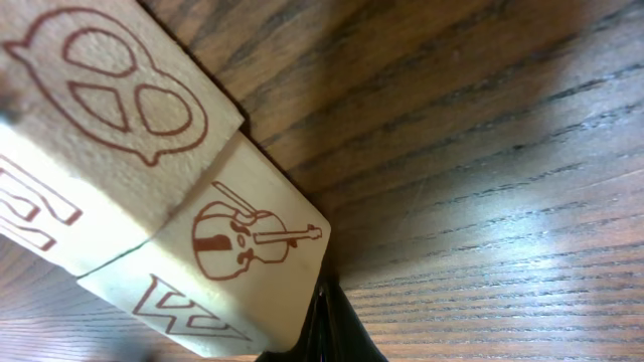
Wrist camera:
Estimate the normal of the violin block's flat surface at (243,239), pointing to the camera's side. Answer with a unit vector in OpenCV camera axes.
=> (0.73, -0.32, -0.61)
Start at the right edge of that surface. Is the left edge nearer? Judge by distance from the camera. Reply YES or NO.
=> YES
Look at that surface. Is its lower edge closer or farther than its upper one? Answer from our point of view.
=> Closer.
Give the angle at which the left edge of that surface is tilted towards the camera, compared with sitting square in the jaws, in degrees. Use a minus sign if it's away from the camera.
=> 46
